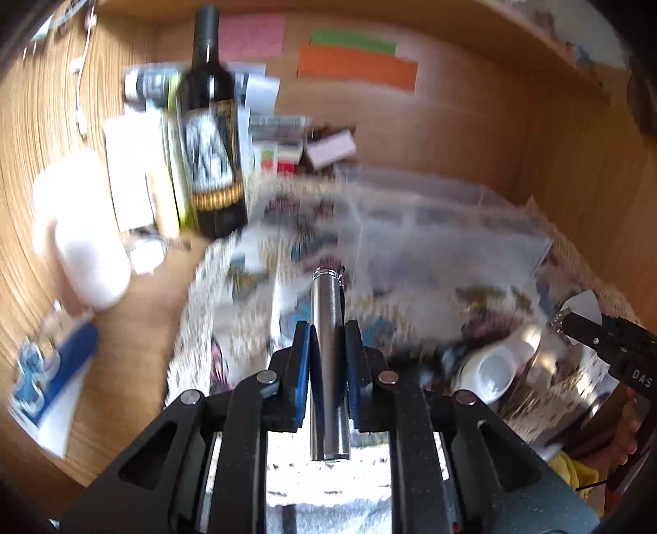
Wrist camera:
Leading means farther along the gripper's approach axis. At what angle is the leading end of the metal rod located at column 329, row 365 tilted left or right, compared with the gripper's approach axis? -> 0°
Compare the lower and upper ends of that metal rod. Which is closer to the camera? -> lower
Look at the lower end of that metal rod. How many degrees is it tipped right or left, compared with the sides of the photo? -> right by 1°
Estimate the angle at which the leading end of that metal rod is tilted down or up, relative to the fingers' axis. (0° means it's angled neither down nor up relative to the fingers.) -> up by 22°
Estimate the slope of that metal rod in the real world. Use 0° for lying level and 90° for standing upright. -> 2°
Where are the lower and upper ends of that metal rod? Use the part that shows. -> column 330, row 460 and column 328, row 268
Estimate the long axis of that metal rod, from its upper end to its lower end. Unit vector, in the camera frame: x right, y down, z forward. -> (0.01, 0.61, -0.79)
